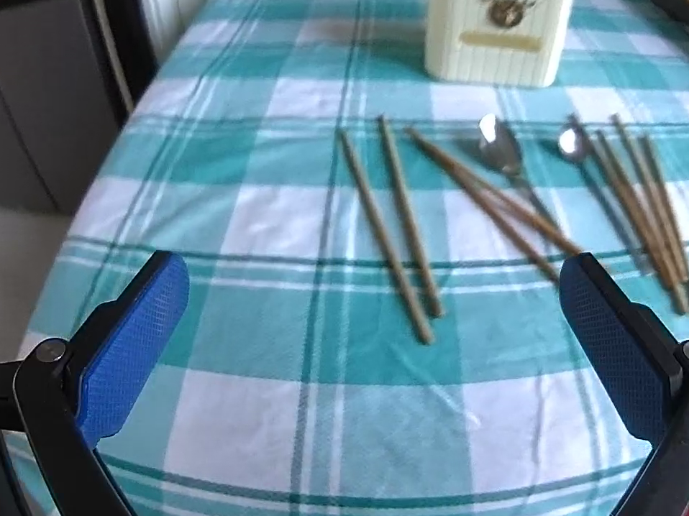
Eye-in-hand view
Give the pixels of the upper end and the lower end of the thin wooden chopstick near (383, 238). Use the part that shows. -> (340, 130) and (428, 344)
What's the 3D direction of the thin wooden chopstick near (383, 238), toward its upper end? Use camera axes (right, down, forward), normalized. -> [-0.25, -0.78, 0.57]
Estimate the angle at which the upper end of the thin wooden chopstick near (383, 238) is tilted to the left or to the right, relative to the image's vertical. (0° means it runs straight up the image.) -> 23° left.
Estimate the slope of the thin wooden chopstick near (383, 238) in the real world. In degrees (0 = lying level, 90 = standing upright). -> 0°.
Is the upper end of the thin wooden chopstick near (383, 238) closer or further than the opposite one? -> Further.
